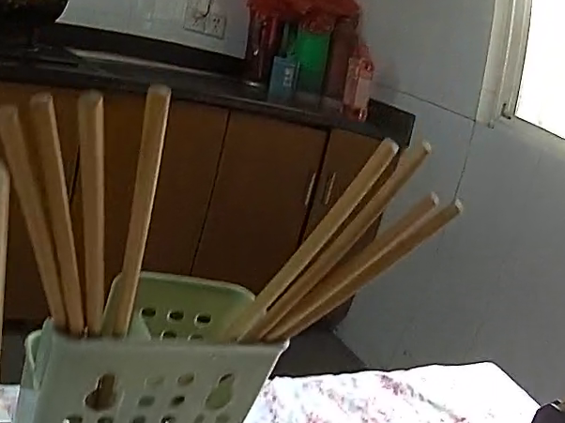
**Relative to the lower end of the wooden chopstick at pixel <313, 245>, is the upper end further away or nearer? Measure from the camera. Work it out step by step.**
Ends: upper <395, 142>; lower <223, 344>
Axis, lower to upper (right, down, forward): x=0.58, y=-0.71, z=-0.40
Result: nearer

